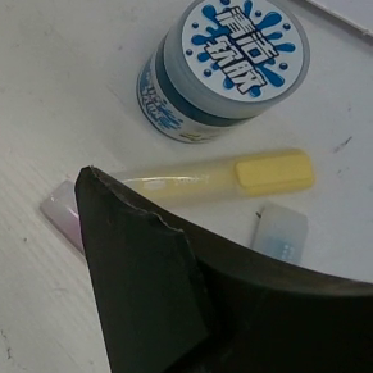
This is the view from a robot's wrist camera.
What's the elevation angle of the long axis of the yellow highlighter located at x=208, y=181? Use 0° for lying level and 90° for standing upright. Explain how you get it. Ends: right x=313, y=170; left x=116, y=190
Axis, left to right (right, down, forward): (0.95, -0.13, 0.27)
Up: (0.34, -0.17, -0.93)
Result: 5°
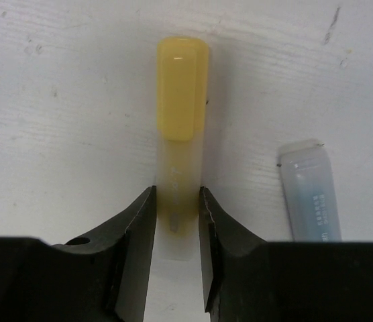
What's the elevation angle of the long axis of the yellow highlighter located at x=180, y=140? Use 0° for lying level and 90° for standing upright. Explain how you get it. Ends: upper x=185, y=37; lower x=175, y=237
Axis, lower to upper (right, down, forward): (0.06, -0.93, -0.37)
Up: (-0.12, 0.31, -0.94)
Result: 3°
